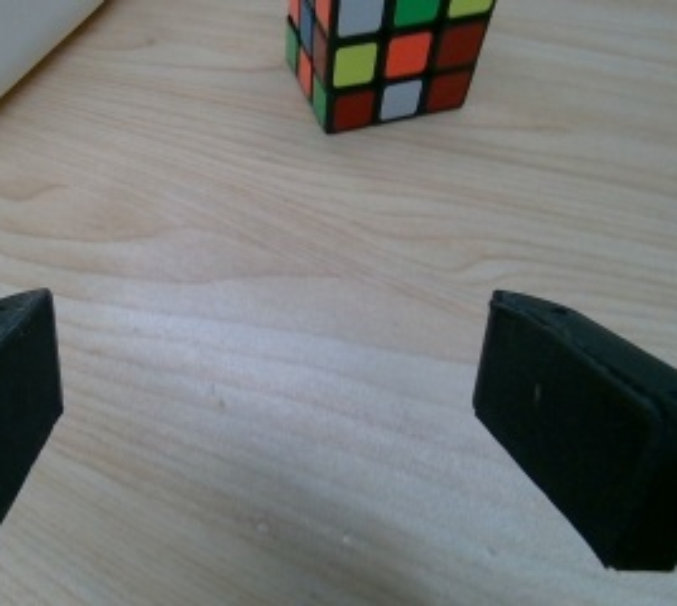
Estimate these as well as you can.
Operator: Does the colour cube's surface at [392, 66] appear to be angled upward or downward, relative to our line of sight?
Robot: down
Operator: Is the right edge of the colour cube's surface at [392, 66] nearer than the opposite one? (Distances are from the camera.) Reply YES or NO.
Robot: NO
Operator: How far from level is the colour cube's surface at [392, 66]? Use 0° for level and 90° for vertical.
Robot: 90°
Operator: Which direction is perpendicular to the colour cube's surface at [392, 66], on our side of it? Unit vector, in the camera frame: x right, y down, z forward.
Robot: (0.29, 0.81, -0.51)
